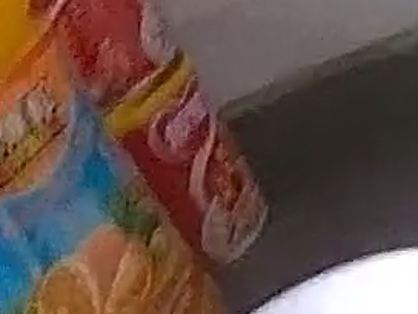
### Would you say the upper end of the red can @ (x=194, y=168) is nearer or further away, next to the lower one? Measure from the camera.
nearer

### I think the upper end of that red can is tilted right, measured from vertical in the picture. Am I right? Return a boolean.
false

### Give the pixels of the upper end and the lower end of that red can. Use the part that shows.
(x=143, y=86) and (x=248, y=250)

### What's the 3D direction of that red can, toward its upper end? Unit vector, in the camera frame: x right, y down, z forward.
(-0.54, -0.77, -0.34)

